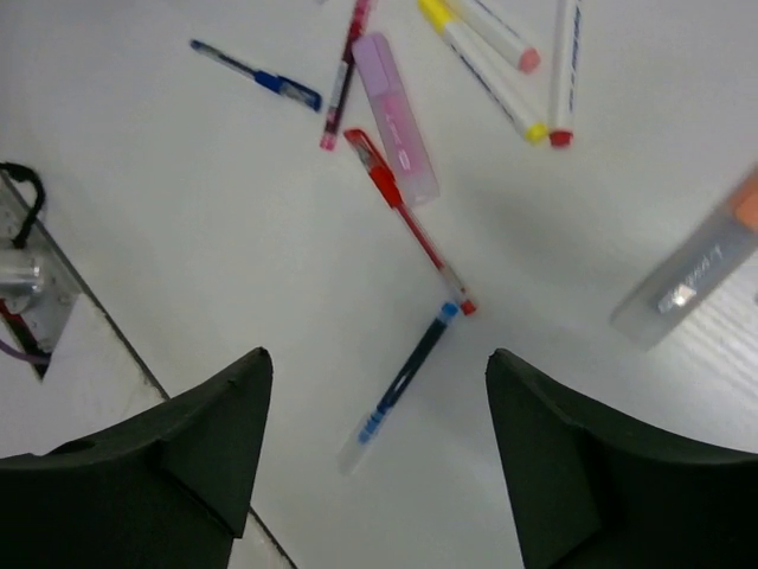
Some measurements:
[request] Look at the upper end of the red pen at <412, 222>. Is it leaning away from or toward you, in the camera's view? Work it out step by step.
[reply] Ends: upper <349, 128>; lower <473, 313>
Axis, lower to upper (right, down, forward): x=-0.51, y=-0.82, z=0.24
Result: Away.
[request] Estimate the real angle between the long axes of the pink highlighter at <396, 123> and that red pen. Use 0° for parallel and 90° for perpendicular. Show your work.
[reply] Ends: upper <366, 35>; lower <423, 203>
Axis, lower to upper (right, down, forward): x=-0.30, y=-0.95, z=0.11
Other ends: upper <349, 128>; lower <473, 313>
Other axis, lower to upper: x=-0.51, y=-0.82, z=0.24
Result: 16 degrees.
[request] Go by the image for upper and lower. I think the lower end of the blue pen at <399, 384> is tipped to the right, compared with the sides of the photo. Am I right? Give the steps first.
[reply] Ends: lower <340, 469>; upper <454, 304>
Result: No.
